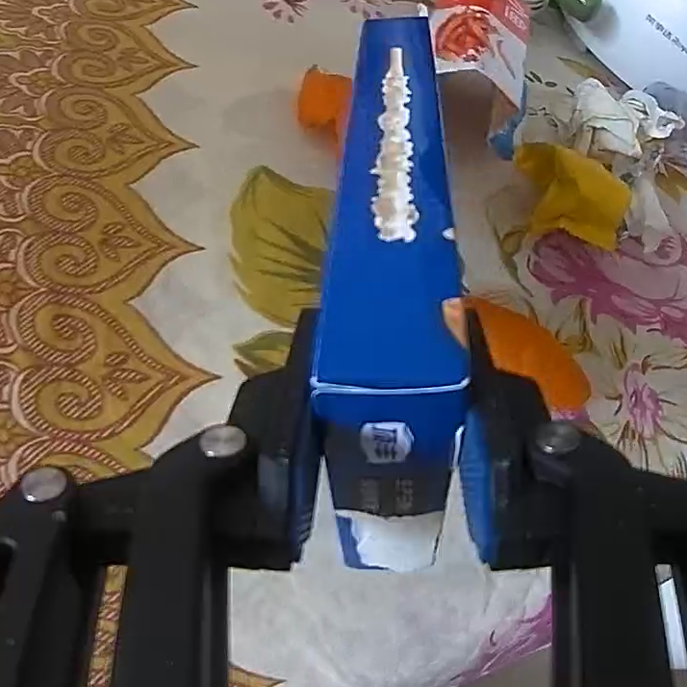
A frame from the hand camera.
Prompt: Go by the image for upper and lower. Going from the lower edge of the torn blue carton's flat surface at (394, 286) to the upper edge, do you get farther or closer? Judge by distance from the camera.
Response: farther

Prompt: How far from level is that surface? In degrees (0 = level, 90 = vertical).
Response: 22 degrees

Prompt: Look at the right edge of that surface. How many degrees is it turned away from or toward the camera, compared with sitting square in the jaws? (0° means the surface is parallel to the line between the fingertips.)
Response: 0 degrees

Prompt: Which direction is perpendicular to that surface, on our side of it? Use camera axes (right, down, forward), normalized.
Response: [-0.05, -0.54, -0.84]

